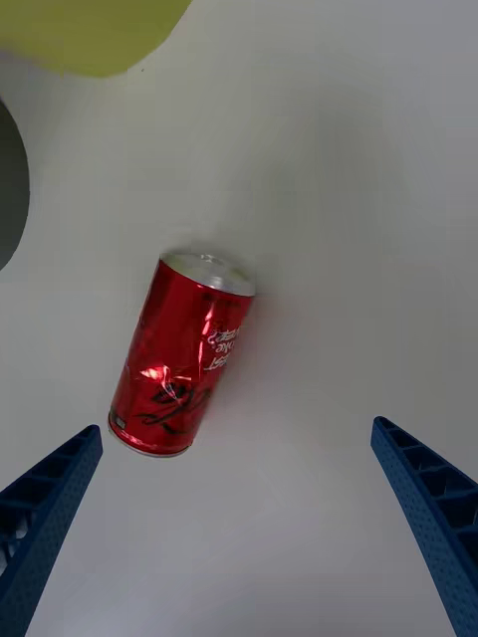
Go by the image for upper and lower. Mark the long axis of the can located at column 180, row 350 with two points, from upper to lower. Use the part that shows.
column 216, row 253 and column 141, row 453
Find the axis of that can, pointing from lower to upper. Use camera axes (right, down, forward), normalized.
x=0.37, y=-0.89, z=-0.27
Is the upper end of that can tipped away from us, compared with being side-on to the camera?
No.
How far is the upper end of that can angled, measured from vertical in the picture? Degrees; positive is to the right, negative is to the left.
21
